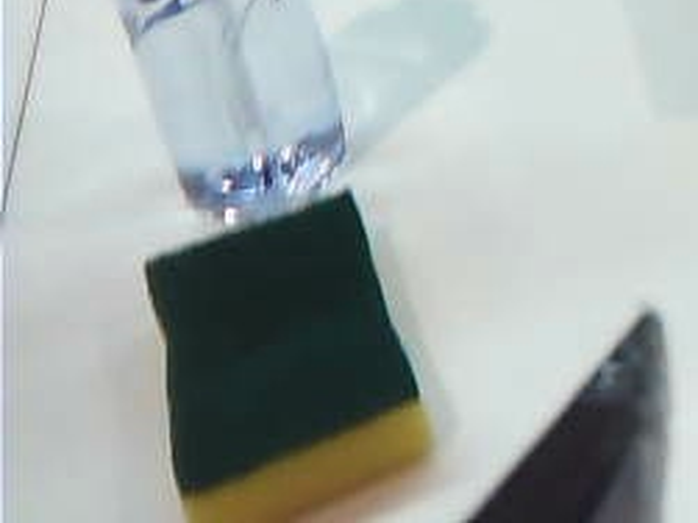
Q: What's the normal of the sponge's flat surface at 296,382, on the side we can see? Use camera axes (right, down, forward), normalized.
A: [-0.21, -0.70, -0.68]
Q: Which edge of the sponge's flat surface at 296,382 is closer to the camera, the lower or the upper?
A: Lower
